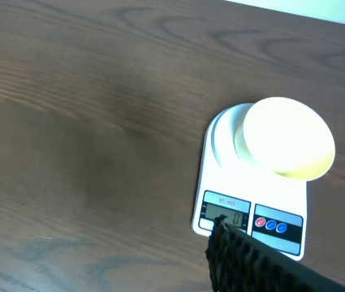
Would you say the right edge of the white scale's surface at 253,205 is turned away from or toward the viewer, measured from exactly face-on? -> away
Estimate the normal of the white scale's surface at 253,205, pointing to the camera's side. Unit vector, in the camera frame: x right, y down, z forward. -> x=0.28, y=-0.25, z=-0.93
